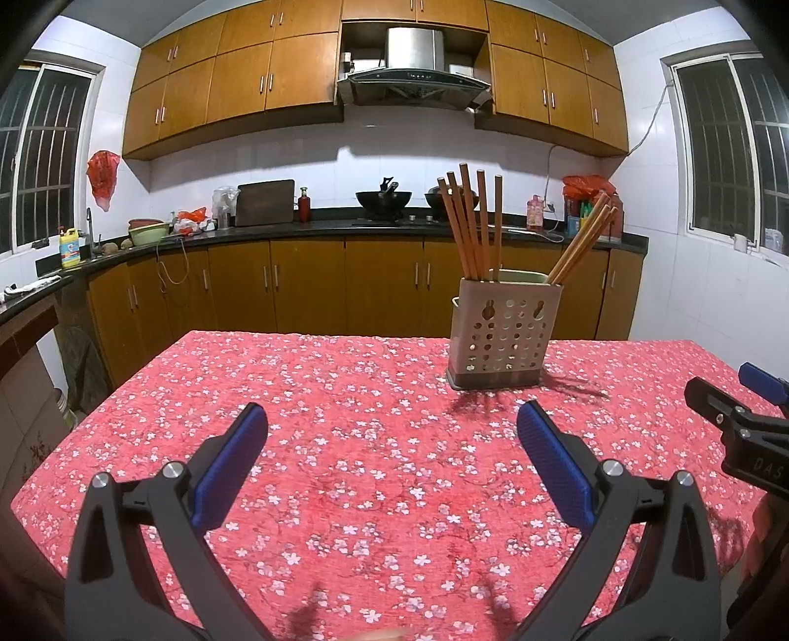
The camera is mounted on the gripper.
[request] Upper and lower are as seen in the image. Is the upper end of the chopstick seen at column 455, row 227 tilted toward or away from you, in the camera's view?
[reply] Toward.
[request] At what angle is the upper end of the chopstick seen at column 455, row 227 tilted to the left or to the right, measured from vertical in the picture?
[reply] Left by 16°.
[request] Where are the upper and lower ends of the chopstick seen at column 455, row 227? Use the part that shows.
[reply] column 440, row 177 and column 469, row 279
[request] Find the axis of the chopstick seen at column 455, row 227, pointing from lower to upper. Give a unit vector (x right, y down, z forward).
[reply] (-0.34, -0.72, -0.61)
